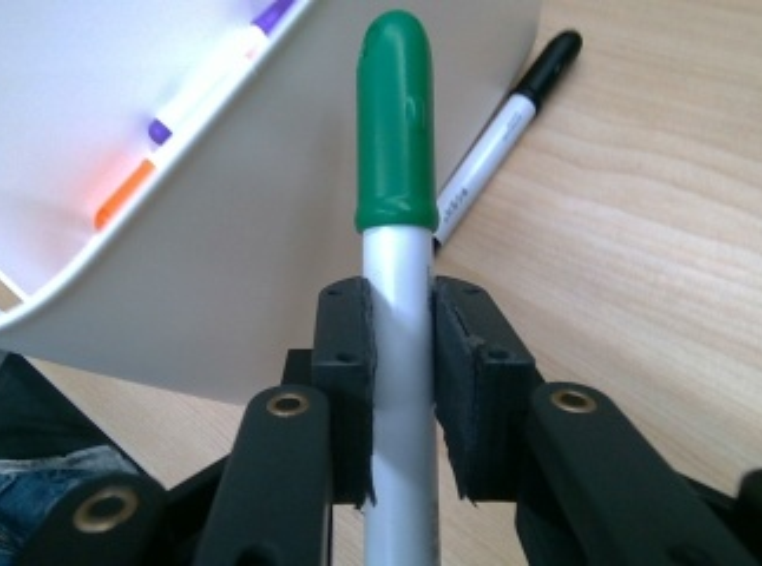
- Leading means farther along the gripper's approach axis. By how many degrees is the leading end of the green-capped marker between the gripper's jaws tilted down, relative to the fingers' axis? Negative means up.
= -68
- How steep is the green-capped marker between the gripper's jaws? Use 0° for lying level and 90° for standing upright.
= 16°.
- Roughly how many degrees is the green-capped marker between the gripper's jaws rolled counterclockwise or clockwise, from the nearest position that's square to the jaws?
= Counterclockwise by 2°.
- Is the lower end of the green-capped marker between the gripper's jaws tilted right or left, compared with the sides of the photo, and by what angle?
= Right by 2°.
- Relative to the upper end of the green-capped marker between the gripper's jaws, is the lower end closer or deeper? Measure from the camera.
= Closer.
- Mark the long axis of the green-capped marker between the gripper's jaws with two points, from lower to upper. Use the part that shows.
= (x=399, y=231) and (x=391, y=12)
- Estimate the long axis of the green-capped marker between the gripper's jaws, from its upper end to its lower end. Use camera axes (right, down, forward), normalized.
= x=0.03, y=1.00, z=-0.07
